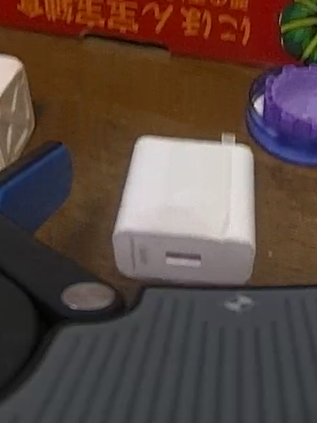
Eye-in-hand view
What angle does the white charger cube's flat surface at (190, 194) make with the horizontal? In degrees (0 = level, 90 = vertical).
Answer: 2°.
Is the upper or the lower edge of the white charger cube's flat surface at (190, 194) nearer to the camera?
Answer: The lower edge.
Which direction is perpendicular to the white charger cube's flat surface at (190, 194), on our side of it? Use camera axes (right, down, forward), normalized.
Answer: x=0.01, y=-0.63, z=-0.78
